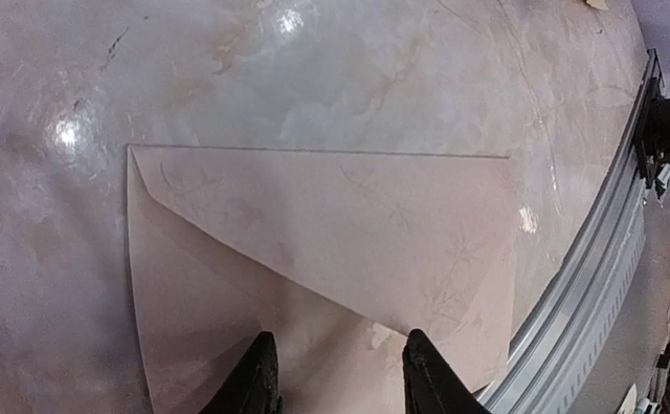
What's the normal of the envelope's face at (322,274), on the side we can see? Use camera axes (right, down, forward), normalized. x=0.49, y=0.04, z=-0.87
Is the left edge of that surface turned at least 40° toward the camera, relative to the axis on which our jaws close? no
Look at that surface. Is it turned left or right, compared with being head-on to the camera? right
